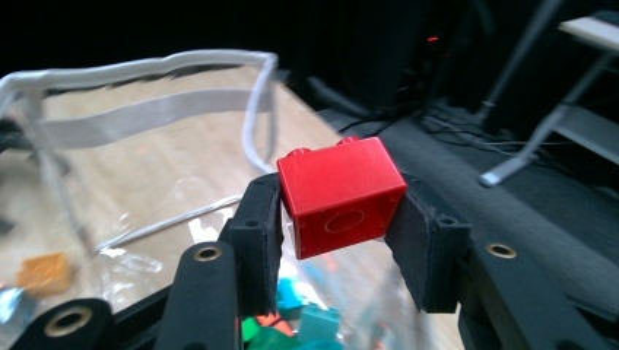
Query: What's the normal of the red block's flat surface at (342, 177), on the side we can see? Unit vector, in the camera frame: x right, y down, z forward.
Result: (-0.02, -0.58, -0.81)
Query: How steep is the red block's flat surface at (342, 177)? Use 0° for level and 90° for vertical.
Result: 16°
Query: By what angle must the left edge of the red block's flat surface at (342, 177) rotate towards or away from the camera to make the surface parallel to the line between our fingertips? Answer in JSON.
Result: {"turn": "towards", "degrees": 2}
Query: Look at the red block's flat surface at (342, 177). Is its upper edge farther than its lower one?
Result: yes
